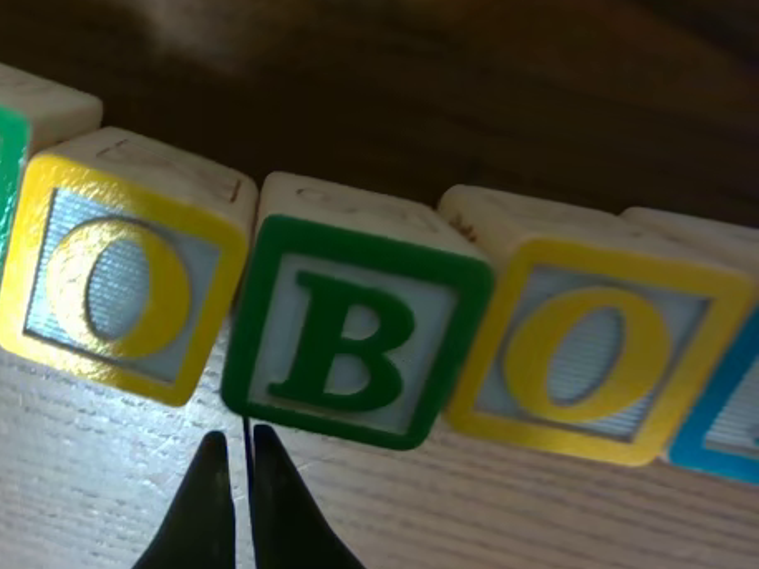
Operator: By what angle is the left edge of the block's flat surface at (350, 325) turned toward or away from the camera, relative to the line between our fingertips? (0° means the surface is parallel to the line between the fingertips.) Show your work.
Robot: Normal (right, down, forward): [0.17, 0.34, -0.93]
Line between the fingertips: [0.96, 0.00, 0.27]
Result: Away from the camera by 5 degrees
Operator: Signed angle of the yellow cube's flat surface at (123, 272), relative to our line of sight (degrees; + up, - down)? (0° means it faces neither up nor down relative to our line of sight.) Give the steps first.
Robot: Normal (right, down, forward): [0.16, 0.36, -0.92]
Result: -21
